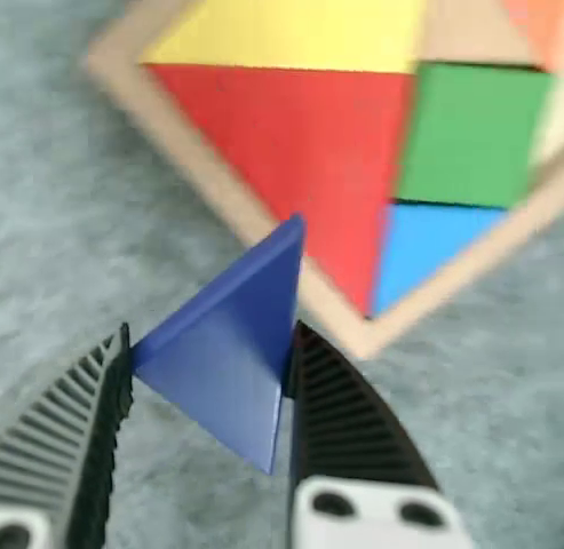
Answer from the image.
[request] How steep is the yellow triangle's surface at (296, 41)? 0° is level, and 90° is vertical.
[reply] 1°.
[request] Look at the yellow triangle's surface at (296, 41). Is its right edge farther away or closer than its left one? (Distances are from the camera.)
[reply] Farther away.
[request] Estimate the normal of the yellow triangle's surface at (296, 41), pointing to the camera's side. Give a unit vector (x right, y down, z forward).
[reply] (0.15, 0.31, -0.94)
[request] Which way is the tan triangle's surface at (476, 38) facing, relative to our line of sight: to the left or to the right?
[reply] To the right.
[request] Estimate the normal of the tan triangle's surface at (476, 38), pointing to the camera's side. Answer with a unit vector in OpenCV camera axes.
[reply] (0.16, 0.29, -0.94)
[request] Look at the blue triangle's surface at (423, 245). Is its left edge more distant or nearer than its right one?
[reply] Nearer.
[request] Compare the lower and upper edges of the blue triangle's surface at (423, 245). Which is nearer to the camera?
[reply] The upper edge.
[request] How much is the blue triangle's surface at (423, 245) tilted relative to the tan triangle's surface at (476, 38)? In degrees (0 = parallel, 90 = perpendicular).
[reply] 2°.
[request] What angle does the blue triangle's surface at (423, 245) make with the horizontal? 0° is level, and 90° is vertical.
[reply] 2°.
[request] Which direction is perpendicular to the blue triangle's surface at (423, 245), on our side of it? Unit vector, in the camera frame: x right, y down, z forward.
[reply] (0.12, 0.29, -0.95)
